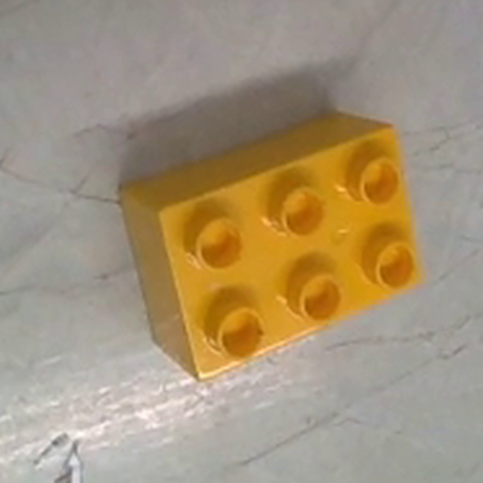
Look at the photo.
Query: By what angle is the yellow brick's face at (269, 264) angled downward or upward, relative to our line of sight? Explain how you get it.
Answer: Normal (right, down, forward): [0.44, 0.20, -0.87]
Result: Down by 14°.
